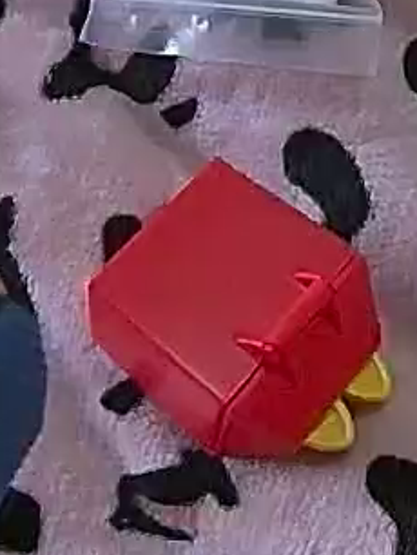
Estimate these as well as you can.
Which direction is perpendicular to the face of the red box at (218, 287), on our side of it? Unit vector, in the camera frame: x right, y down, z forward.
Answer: [-0.03, -0.44, -0.90]
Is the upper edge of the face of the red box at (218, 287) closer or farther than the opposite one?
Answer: Farther
